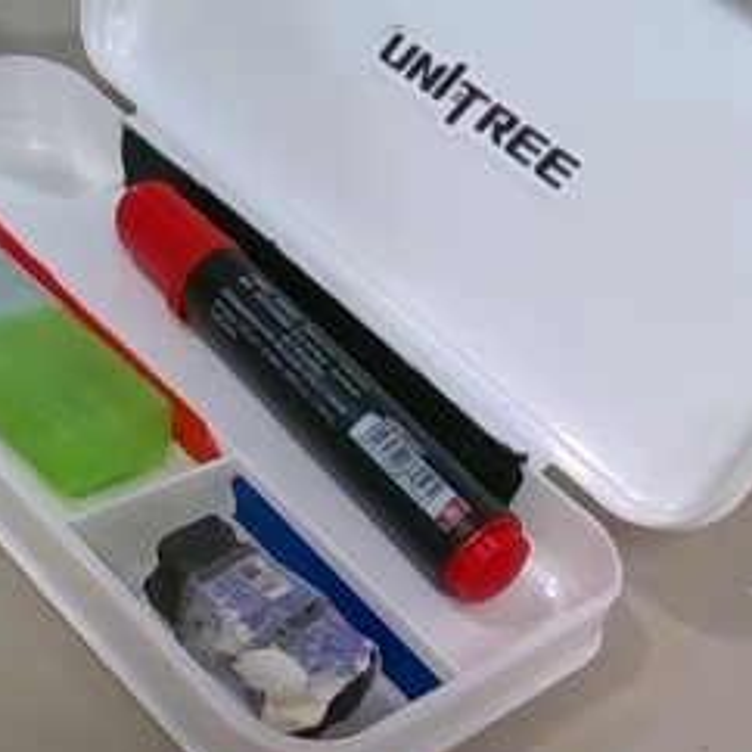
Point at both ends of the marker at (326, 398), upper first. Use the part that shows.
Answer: (129, 191) and (506, 587)
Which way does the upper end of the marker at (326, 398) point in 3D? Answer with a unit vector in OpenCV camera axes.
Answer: (-0.59, -0.58, 0.56)
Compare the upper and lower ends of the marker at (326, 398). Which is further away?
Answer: the upper end
